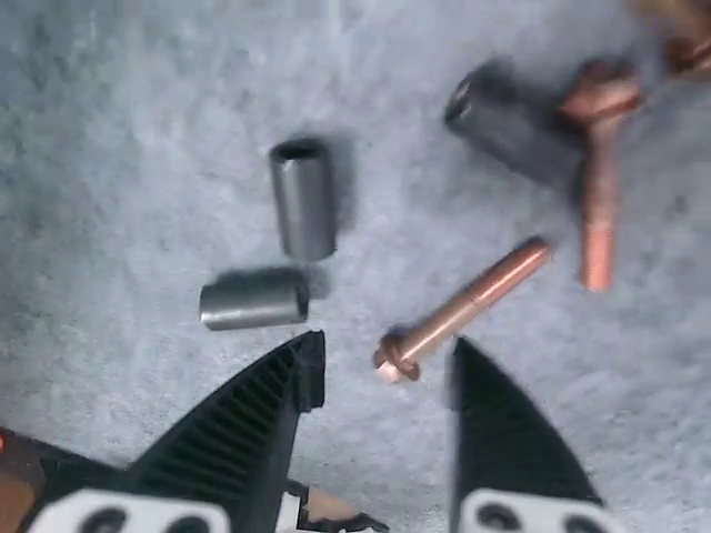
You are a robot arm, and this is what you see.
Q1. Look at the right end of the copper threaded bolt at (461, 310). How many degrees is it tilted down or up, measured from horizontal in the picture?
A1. up by 39°

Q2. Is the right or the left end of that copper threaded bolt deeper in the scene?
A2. the left end

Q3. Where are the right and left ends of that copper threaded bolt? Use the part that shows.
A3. (546, 242) and (380, 375)

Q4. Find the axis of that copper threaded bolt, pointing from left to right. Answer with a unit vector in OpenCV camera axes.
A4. (0.67, -0.63, -0.39)

